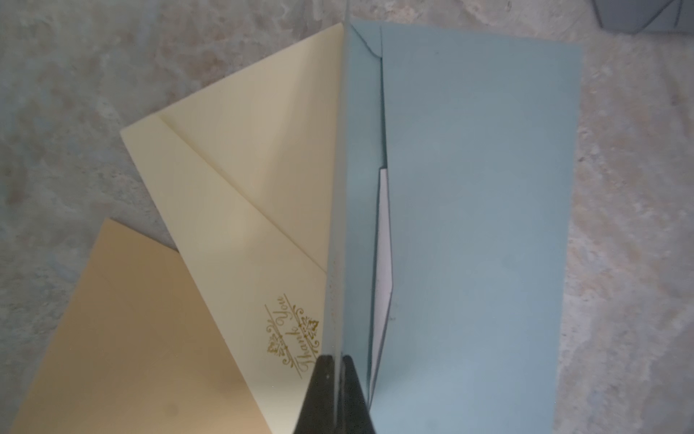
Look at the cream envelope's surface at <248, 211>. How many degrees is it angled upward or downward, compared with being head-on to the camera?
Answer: 4 degrees up
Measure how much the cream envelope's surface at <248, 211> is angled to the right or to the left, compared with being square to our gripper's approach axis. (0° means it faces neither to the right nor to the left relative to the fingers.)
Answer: 3 degrees right
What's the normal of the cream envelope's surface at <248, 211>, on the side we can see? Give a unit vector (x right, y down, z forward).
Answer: x=0.09, y=-0.04, z=-0.99
